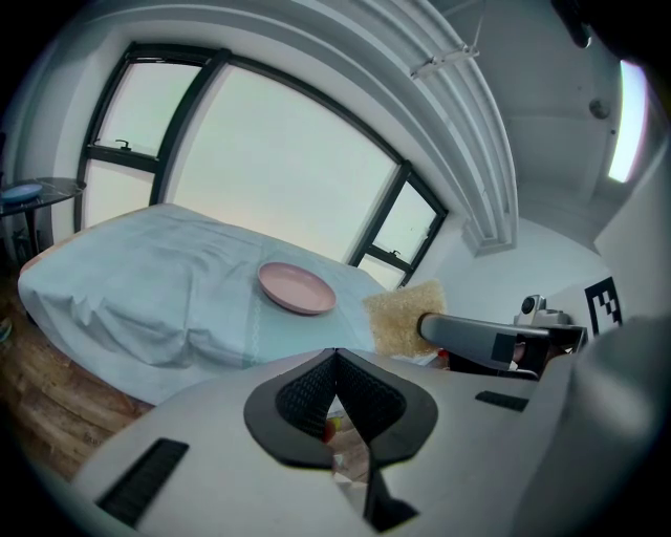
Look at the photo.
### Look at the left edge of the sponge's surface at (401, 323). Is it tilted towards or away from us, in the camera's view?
away from us

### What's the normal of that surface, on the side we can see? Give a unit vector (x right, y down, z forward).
[-0.54, -0.17, -0.82]

